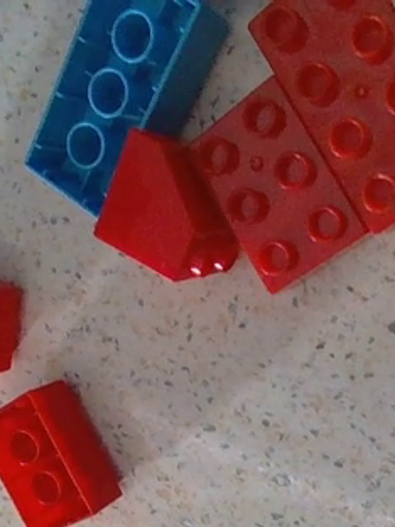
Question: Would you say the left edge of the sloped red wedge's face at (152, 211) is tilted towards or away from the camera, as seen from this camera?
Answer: Away.

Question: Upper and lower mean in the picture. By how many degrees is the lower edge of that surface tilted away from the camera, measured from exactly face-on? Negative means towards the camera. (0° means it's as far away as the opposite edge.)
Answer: 1

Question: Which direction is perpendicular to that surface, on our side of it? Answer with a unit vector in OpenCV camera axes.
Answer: (-0.43, 0.07, -0.90)

